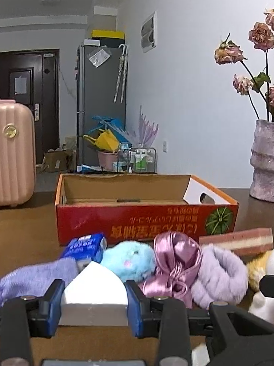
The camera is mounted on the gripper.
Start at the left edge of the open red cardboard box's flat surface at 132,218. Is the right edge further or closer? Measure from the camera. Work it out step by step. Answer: Normal (right, down, forward): x=0.22, y=0.29, z=-0.93
Result: further
